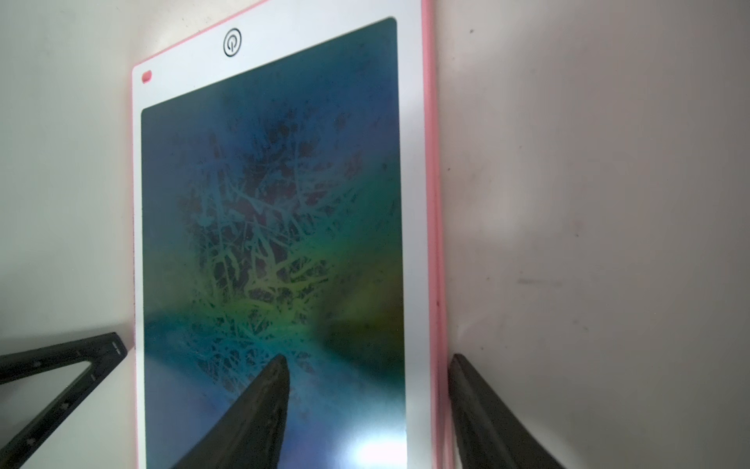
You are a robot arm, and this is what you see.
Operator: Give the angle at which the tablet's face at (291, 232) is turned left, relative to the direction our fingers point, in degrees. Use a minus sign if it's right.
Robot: 22
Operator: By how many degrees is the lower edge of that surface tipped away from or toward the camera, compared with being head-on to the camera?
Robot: 4 degrees away from the camera
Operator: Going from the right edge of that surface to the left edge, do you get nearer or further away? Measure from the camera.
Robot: further away
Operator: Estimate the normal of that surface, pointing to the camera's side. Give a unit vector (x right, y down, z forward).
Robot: x=-0.33, y=0.06, z=-0.94
